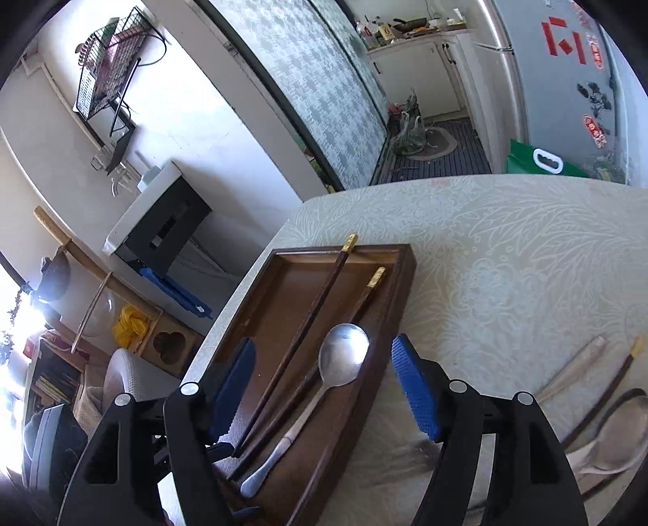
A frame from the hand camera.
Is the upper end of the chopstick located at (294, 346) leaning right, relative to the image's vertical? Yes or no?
Yes.

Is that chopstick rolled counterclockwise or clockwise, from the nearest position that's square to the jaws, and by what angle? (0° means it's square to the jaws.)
Clockwise by 32 degrees.

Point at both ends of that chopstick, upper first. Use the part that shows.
(355, 233) and (232, 456)

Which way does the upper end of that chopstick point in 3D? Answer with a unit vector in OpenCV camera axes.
(0.46, -0.82, 0.33)

